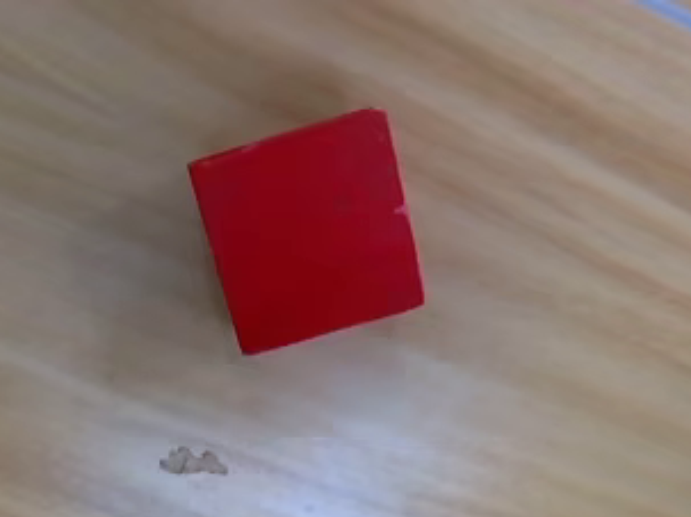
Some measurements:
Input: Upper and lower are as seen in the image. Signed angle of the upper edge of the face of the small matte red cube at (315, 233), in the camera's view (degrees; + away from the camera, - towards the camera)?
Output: -2
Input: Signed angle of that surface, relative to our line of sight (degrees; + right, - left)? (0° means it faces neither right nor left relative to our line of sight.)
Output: 5
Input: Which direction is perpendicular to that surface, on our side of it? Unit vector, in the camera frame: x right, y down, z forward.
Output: [0.12, 0.07, -0.99]
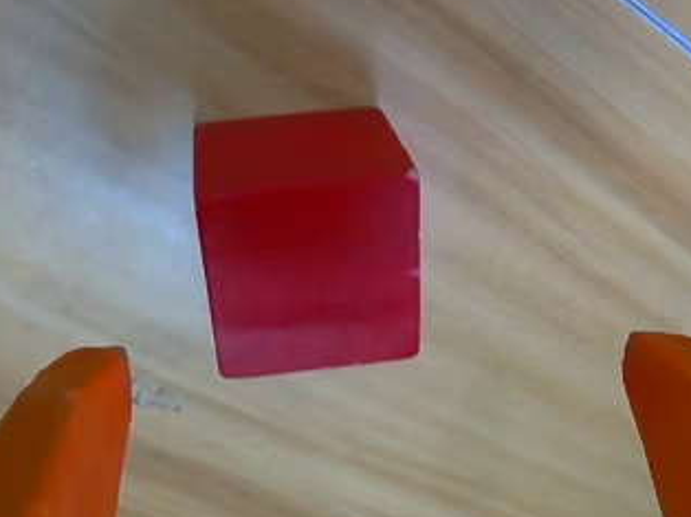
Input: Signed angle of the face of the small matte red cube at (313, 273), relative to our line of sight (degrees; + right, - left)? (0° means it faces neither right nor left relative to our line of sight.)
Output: 7
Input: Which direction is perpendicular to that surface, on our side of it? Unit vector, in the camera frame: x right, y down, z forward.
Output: [0.14, 0.44, -0.89]
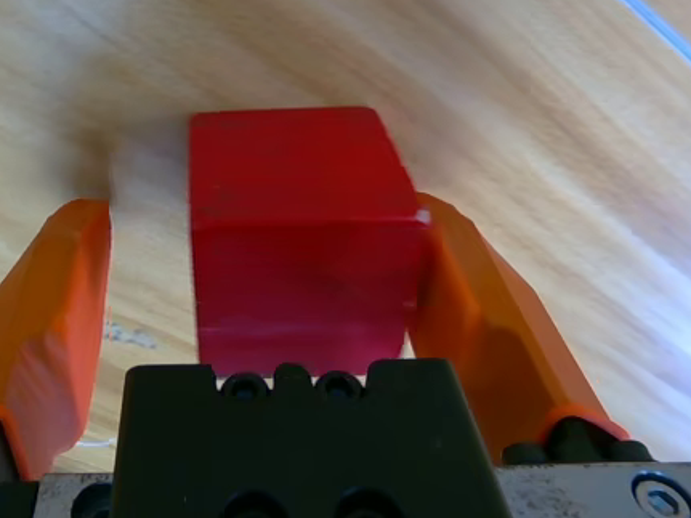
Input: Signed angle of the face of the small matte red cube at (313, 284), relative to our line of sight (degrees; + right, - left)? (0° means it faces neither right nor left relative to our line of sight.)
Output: 6
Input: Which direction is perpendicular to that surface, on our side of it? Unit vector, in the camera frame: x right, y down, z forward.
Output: [0.13, 0.57, -0.81]
